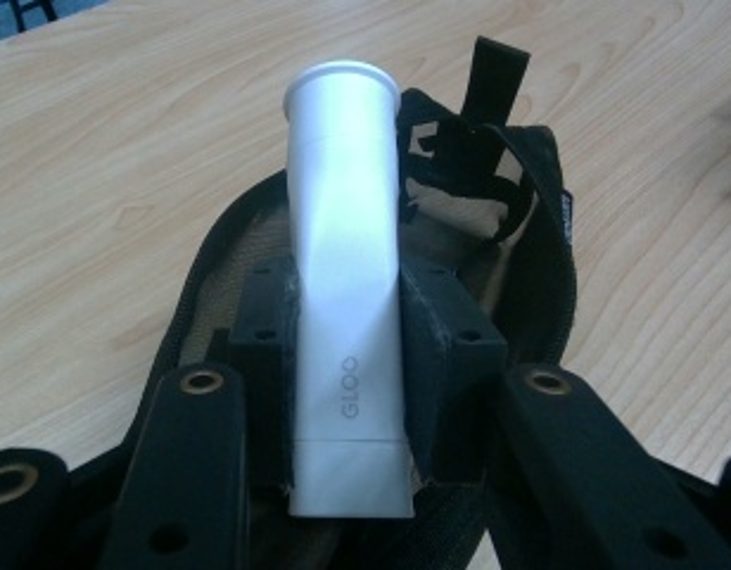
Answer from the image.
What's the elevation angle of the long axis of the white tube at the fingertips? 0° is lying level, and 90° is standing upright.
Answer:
14 degrees
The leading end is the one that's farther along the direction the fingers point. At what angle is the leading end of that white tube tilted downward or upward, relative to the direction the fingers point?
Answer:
upward by 52 degrees
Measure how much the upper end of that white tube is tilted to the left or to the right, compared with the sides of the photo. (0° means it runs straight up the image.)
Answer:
to the left by 1 degree
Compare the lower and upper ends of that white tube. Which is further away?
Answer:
the upper end
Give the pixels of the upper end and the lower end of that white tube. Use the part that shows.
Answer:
x=342, y=62 and x=348, y=517
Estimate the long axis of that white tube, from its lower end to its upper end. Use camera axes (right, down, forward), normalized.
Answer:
x=-0.03, y=-0.94, z=0.35
